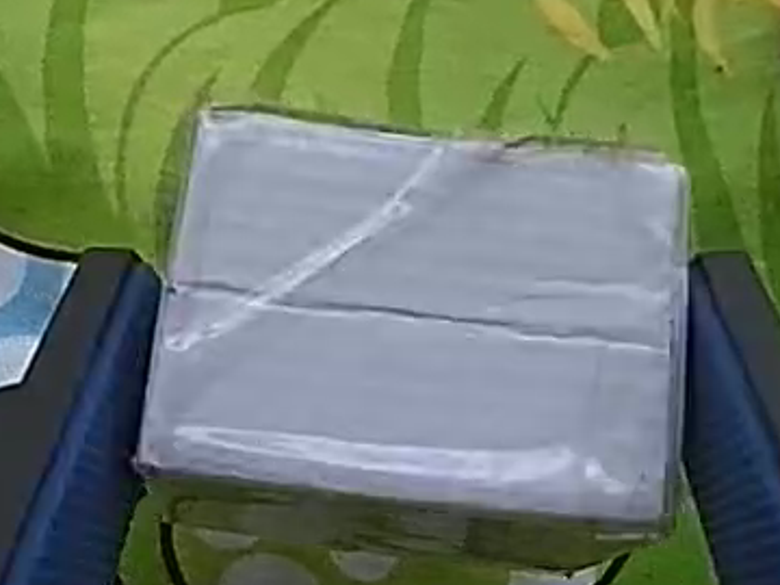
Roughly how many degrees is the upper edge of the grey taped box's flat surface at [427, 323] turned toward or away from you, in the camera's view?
15 degrees away.
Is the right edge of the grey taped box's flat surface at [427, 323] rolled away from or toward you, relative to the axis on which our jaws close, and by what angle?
4 degrees away.
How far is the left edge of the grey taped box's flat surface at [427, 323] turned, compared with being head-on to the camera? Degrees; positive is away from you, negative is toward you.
-6
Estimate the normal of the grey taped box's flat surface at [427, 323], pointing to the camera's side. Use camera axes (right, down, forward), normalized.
[0.07, -0.28, -0.96]
